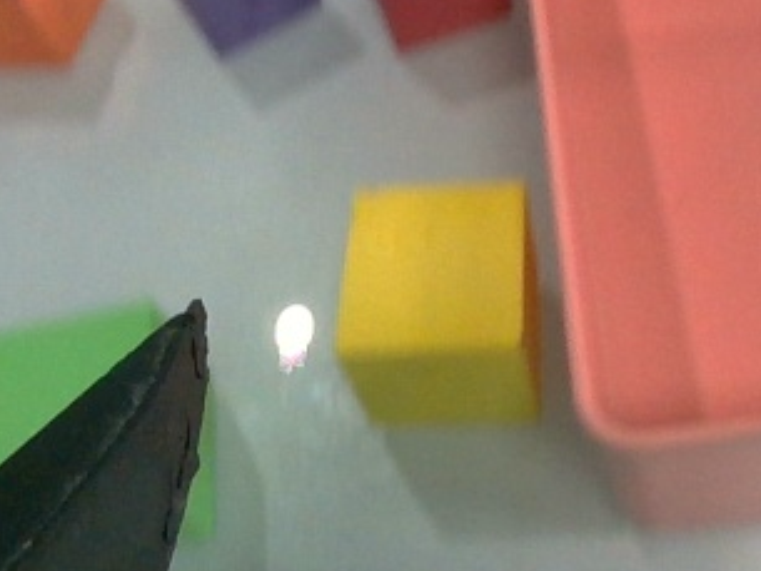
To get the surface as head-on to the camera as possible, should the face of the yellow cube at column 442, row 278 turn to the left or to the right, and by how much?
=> Turn it 11 deg to the right.
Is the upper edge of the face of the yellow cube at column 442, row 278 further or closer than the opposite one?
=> Further.
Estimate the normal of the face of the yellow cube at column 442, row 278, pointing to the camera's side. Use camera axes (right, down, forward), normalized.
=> (-0.21, -0.51, -0.84)
